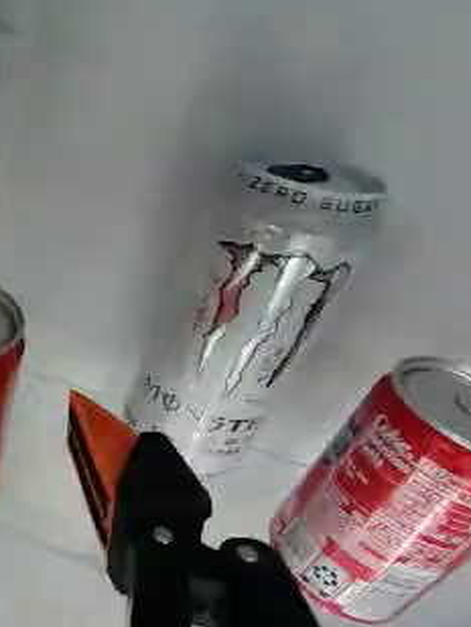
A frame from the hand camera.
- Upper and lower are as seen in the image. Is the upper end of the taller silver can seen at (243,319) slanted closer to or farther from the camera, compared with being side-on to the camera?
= closer to the camera
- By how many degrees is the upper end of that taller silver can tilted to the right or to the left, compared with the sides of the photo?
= 27 degrees to the right
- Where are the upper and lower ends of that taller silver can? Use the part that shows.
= (325,160) and (171,458)
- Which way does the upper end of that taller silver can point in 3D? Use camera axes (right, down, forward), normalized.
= [0.36, -0.83, -0.43]
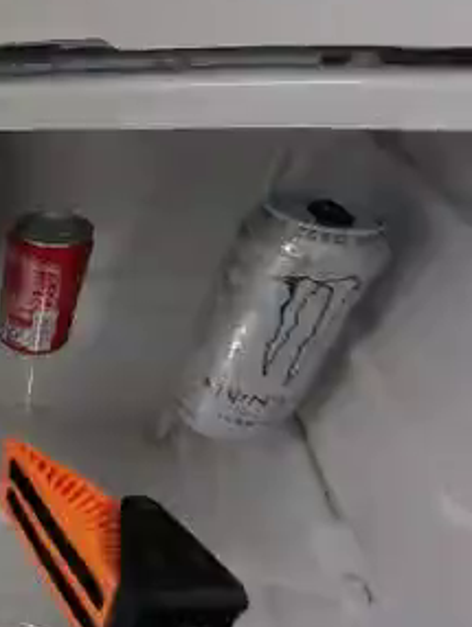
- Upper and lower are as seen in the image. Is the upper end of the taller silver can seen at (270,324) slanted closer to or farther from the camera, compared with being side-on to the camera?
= closer to the camera
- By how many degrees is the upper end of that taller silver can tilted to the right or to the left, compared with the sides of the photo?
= 25 degrees to the right
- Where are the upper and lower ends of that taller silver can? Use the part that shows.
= (328,198) and (216,438)
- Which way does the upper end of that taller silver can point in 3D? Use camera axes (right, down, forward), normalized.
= [0.27, -0.84, -0.47]
